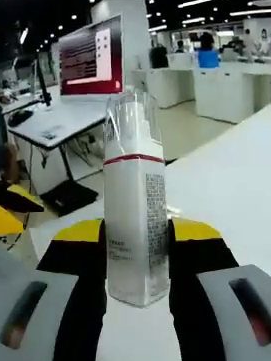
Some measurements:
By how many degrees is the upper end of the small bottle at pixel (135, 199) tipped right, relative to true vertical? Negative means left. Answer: 10
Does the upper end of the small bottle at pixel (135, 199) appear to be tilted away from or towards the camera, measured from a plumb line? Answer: Away from the camera.
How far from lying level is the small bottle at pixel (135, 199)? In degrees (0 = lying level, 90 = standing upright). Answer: 51 degrees.
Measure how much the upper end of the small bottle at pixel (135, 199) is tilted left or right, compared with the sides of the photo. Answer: Left by 3 degrees.
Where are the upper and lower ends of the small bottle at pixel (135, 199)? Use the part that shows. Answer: (130, 90) and (141, 306)
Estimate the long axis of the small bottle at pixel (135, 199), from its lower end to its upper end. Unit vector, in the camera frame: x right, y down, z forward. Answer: [-0.05, -0.99, 0.09]
